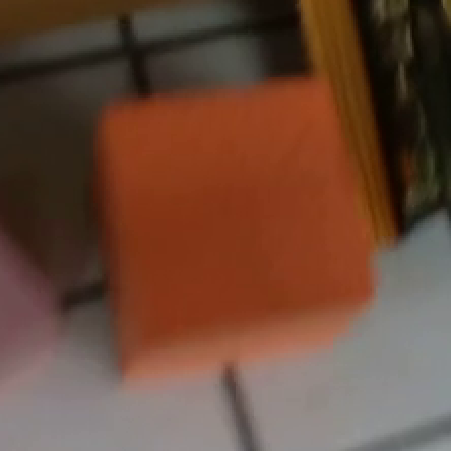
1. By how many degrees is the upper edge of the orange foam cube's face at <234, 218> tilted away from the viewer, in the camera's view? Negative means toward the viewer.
16
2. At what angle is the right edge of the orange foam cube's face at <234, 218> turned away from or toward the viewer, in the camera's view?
Away from the viewer by 7°.
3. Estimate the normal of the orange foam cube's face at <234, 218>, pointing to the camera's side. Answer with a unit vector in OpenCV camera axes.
[0.12, -0.26, -0.96]
